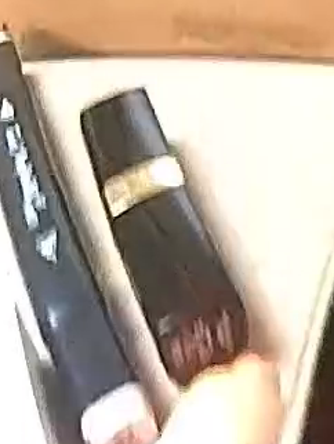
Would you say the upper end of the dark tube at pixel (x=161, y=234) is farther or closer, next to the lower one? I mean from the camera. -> farther
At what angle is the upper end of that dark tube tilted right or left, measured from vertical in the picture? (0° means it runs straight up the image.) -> 23° left
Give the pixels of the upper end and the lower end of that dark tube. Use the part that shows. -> (x=107, y=95) and (x=224, y=369)
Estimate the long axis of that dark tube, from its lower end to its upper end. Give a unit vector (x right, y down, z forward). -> (-0.33, -0.64, 0.69)
